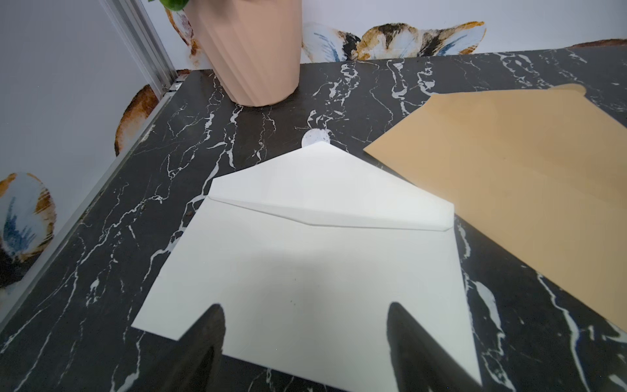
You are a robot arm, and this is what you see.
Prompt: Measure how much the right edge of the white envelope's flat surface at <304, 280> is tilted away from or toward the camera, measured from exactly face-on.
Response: 6 degrees toward the camera

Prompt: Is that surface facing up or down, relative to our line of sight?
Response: up

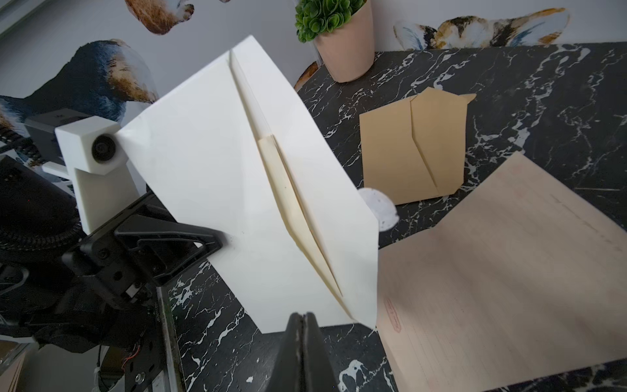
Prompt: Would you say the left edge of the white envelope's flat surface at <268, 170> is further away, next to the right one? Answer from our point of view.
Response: yep

